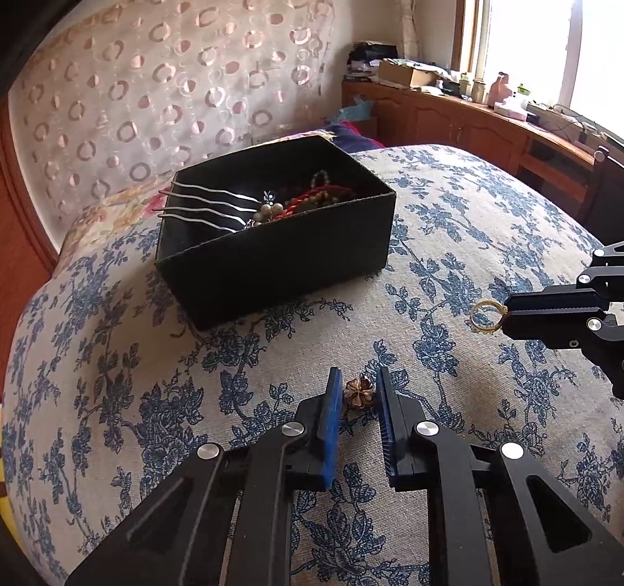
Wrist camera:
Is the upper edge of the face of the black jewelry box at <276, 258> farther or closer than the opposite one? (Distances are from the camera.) closer
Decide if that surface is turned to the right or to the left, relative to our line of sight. to the right
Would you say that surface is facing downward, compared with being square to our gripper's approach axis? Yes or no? yes
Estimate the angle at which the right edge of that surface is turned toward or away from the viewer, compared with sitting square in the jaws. 26° away from the viewer
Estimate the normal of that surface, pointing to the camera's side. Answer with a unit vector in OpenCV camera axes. [0.34, 0.69, -0.64]
